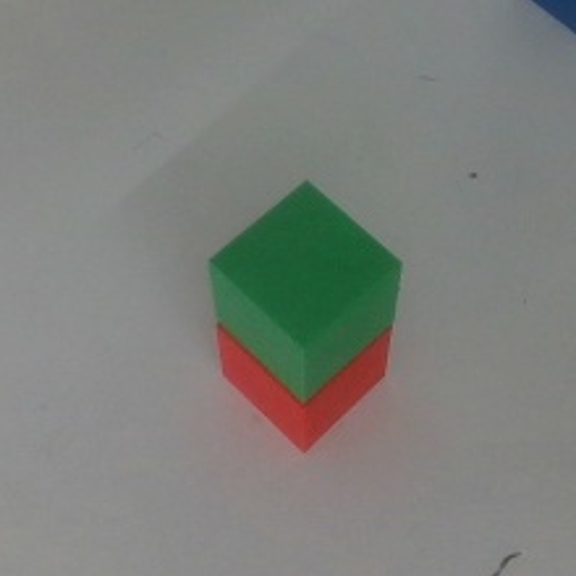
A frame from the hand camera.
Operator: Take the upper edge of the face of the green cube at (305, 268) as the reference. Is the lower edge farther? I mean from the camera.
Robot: no
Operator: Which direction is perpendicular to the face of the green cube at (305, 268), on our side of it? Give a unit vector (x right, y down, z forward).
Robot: (-0.01, -0.35, -0.94)
